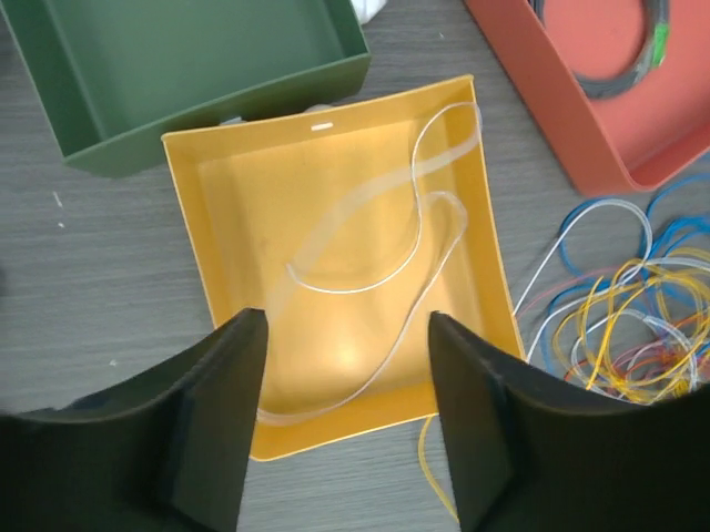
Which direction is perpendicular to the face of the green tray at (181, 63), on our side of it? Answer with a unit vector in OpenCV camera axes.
(0.08, 0.05, -1.00)

